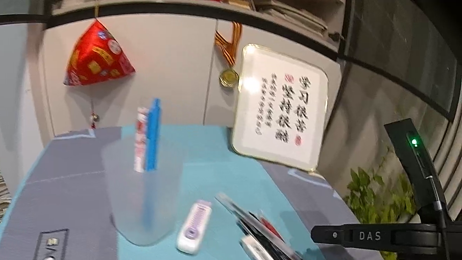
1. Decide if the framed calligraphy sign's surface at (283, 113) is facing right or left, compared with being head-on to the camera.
Right.
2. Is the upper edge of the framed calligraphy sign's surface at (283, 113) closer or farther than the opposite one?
Farther.
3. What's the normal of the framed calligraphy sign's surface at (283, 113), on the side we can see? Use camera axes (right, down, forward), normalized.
x=0.12, y=-0.08, z=-0.99
